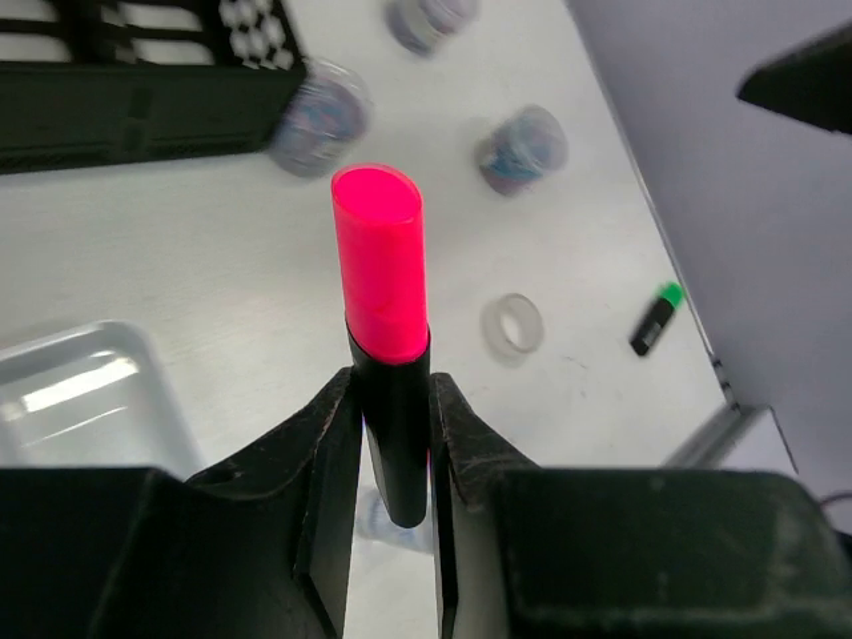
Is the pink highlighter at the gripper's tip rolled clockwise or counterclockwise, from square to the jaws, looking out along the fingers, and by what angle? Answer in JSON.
{"direction": "counterclockwise", "degrees": 1}
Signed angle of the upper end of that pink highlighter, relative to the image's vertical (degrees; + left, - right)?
4
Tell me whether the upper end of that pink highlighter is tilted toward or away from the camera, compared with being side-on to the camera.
Toward
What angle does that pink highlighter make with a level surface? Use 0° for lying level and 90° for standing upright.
43 degrees
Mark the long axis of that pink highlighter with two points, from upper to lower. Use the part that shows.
(377, 165) and (405, 527)
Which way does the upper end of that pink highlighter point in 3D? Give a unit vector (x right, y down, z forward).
(-0.01, -0.76, -0.65)
